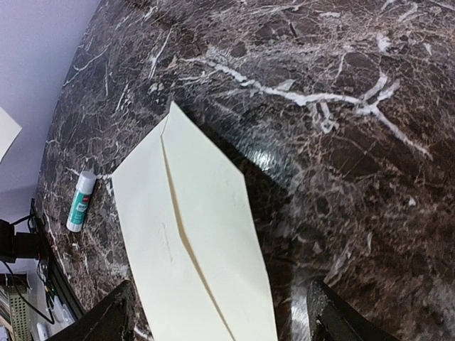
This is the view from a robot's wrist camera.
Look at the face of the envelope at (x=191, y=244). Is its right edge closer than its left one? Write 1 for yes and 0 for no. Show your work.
Normal (right, down, forward): (-0.58, -0.15, -0.80)
Result: 1

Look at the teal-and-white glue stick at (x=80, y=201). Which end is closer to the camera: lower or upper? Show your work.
Ends: upper (x=89, y=171); lower (x=72, y=231)
Axis, lower to upper (right, down, forward): (0.45, -0.88, -0.15)
Result: Upper.

